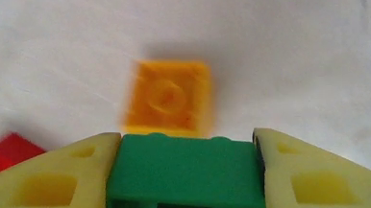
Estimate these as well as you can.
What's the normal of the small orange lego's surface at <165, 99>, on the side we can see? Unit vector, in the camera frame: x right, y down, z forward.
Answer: [-0.22, -0.46, -0.86]
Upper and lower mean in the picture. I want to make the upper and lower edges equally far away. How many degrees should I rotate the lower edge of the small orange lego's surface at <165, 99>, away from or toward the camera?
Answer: Turn it away from the camera by 29°
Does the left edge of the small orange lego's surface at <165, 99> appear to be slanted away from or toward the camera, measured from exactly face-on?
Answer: Away
